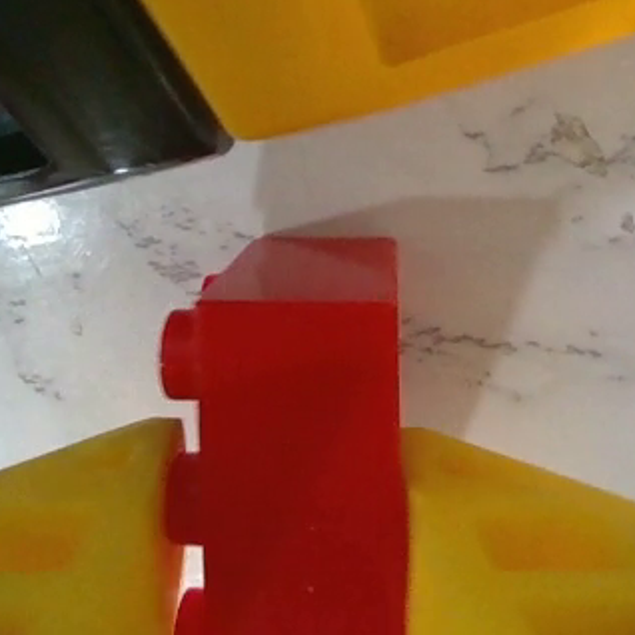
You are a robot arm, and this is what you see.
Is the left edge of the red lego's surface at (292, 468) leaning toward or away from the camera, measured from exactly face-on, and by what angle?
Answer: away by 6 degrees
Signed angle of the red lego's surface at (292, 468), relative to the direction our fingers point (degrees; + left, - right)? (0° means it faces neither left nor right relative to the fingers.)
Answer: 6
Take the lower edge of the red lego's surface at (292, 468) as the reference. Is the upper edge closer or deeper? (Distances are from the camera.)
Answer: closer
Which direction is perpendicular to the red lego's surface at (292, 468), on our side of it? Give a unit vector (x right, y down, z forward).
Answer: (-0.06, 0.21, -0.98)
